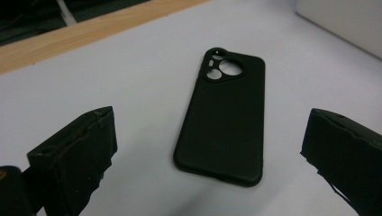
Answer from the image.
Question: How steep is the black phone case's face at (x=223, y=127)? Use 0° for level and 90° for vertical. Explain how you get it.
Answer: Normal (right, down, forward): (0.04, -0.58, -0.81)
Up: (0.03, -0.59, -0.81)
Result: 1°

